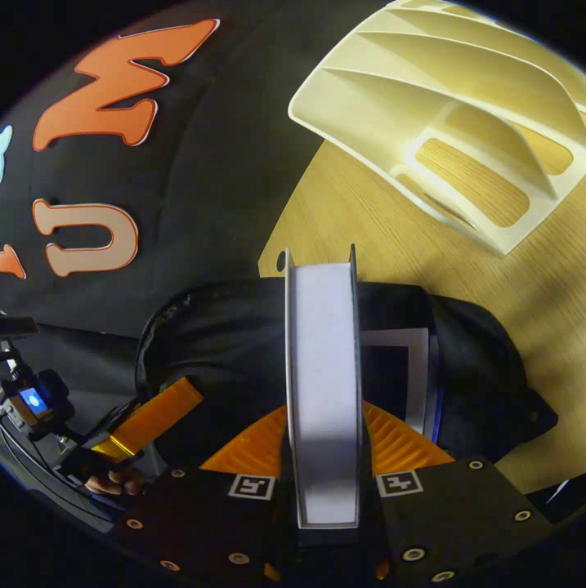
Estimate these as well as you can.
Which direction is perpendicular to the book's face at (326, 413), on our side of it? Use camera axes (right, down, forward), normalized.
(-0.17, -0.33, -0.93)
